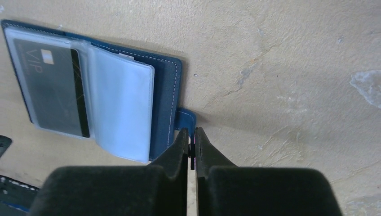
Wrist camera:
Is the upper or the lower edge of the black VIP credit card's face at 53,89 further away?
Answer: lower
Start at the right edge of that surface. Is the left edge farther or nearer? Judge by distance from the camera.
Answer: farther
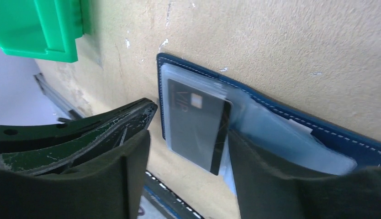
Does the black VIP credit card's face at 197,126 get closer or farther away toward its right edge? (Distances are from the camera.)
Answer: closer
